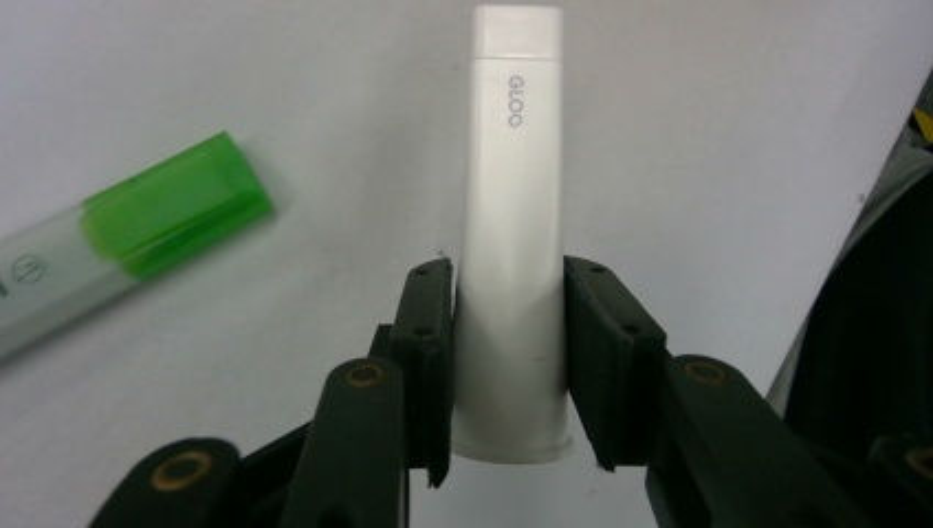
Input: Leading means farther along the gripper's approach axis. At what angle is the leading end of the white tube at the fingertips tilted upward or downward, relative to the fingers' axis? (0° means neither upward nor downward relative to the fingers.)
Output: Upward by 69°.
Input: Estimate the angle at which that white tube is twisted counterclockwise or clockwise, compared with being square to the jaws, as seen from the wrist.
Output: 0°.
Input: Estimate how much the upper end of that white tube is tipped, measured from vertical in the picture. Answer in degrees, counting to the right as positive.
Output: 0
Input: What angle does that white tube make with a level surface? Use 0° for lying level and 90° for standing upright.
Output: 3°.
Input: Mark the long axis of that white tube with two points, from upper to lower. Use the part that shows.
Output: [510, 6] and [513, 463]
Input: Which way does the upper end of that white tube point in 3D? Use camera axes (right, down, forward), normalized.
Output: (0.00, -1.00, 0.07)
